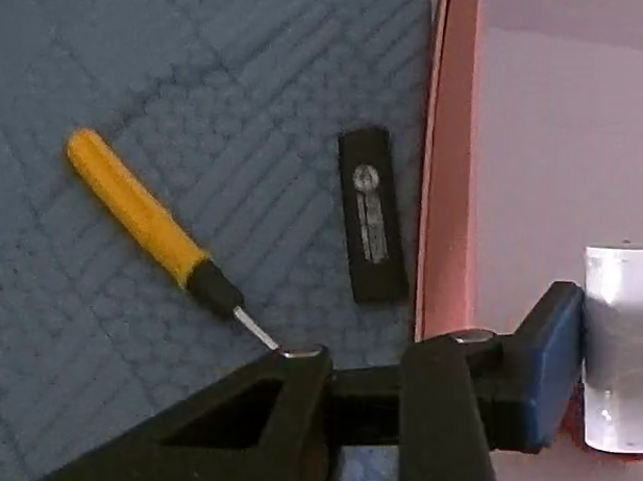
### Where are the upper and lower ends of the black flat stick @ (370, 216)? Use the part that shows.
(360, 127) and (384, 305)

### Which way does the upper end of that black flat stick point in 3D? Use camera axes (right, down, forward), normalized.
[-0.09, -0.91, 0.40]

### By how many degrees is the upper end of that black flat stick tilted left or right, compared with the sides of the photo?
8 deg left.

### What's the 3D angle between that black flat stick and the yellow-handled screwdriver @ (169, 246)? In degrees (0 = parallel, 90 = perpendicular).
42 deg.

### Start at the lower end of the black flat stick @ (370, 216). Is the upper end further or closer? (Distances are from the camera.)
Further.

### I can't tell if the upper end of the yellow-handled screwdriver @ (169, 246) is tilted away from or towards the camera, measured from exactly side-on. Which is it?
Away from the camera.

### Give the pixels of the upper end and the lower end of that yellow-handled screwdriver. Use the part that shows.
(71, 134) and (276, 351)

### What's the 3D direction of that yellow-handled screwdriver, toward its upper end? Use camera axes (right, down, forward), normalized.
[-0.73, -0.62, 0.28]

